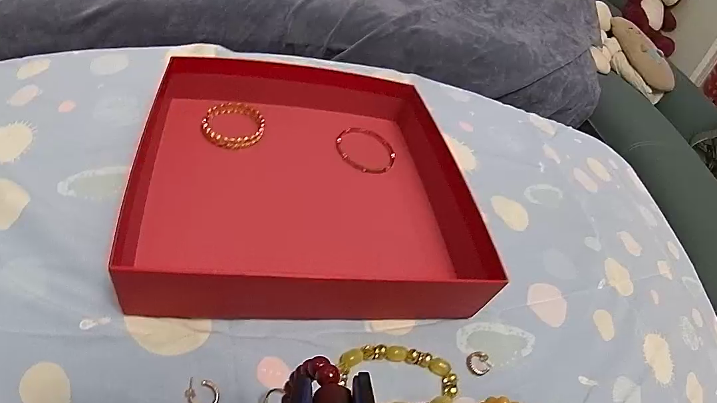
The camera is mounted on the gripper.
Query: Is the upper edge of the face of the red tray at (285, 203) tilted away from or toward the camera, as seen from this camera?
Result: away from the camera
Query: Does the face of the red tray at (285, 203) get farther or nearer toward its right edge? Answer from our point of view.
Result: farther
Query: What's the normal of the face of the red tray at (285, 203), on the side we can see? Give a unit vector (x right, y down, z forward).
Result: [0.30, -0.68, -0.67]
